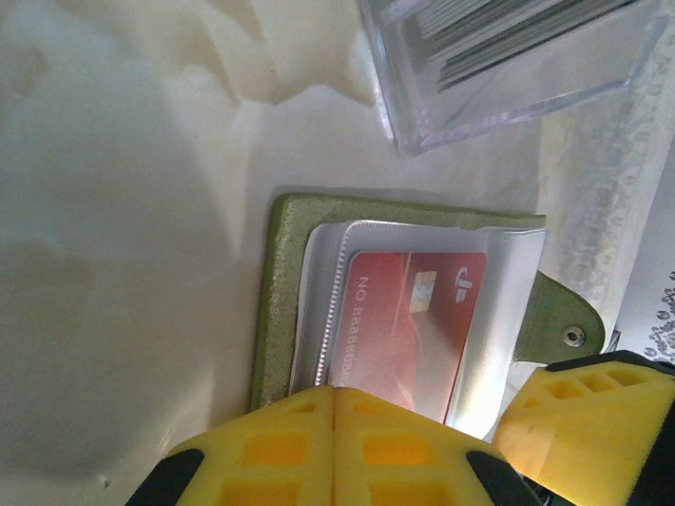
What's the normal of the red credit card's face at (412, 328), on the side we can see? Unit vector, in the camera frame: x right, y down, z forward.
x=0.66, y=0.23, z=-0.72

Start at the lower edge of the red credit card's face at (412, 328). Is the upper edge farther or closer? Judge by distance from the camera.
closer

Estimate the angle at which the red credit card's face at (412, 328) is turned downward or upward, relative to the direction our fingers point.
up by 8°

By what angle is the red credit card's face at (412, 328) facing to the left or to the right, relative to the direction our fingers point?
right by 41°

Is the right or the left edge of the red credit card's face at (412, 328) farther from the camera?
right

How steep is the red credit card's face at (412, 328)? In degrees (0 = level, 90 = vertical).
6°

